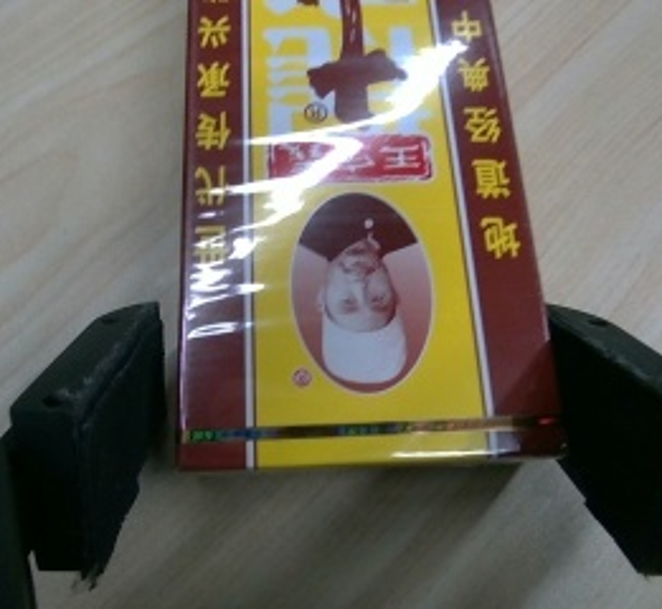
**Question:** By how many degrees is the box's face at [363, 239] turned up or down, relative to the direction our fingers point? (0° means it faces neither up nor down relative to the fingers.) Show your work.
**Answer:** Normal (right, down, forward): [0.05, -0.29, -0.96]
Fingers: [-0.06, -0.30, 0.95]
Result: Up by 34°.

